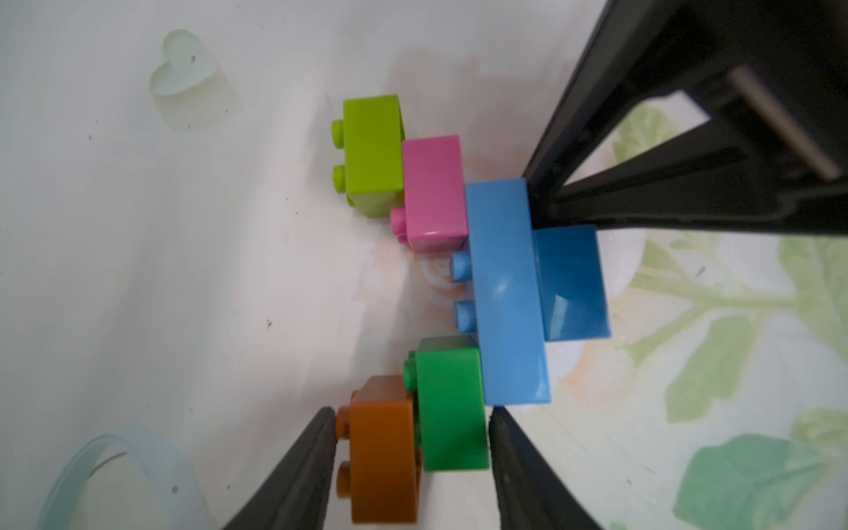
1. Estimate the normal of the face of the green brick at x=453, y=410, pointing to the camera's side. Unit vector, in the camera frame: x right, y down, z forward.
x=-0.08, y=-0.07, z=-0.99
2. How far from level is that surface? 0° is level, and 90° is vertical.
3 deg
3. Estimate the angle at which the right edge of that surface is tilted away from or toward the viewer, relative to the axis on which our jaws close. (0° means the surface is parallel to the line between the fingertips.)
toward the viewer by 6 deg
